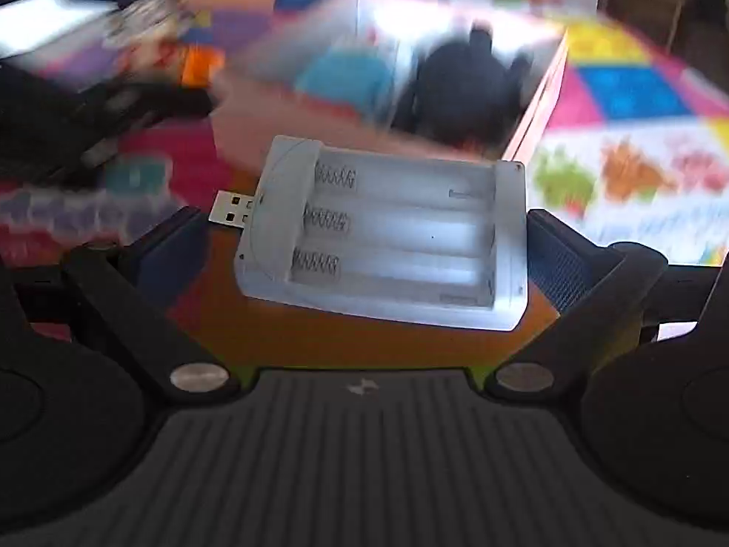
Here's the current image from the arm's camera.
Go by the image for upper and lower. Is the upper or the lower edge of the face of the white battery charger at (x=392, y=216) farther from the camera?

The upper edge

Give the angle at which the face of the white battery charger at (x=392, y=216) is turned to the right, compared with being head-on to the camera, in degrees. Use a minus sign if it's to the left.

0

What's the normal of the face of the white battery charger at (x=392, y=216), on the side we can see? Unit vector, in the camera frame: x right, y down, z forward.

x=-0.05, y=-0.24, z=-0.97

